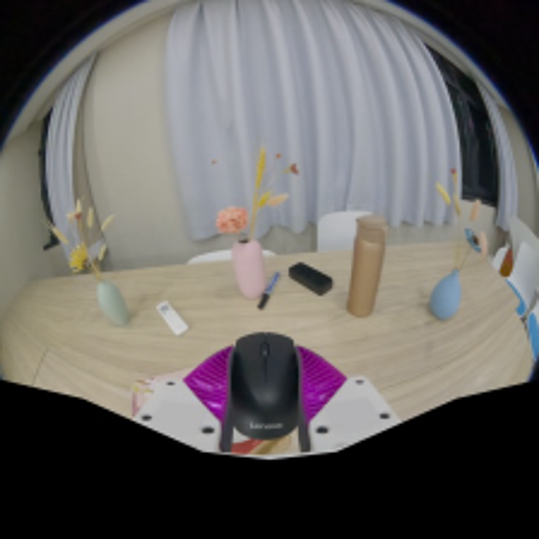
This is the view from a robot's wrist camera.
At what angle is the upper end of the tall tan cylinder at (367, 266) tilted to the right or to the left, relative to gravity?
2 degrees left
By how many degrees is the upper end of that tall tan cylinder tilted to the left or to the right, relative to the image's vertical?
8 degrees right
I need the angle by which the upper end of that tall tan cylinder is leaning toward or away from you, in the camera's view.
32 degrees toward
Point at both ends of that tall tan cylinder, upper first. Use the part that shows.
(372, 214) and (359, 316)
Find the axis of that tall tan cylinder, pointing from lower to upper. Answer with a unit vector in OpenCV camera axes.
x=-0.12, y=-0.85, z=-0.51
